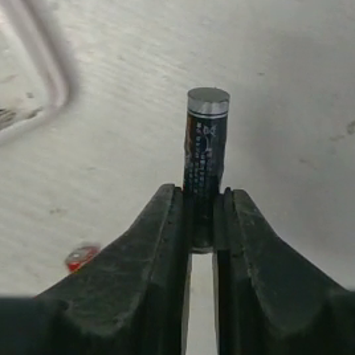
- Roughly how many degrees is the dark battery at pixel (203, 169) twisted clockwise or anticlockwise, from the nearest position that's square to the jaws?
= 4 degrees clockwise
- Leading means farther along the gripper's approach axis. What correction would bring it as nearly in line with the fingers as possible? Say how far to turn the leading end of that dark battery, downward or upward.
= turn it 59 degrees down
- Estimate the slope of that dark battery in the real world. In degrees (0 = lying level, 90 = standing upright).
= 0 degrees
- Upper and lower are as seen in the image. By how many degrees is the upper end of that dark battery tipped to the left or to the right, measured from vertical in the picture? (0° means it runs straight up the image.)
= 4 degrees right
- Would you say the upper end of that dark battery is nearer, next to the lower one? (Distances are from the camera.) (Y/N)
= Y
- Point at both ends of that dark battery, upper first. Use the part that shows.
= (209, 87) and (197, 252)
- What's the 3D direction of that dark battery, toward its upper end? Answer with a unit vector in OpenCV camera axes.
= x=0.05, y=-0.91, z=-0.41
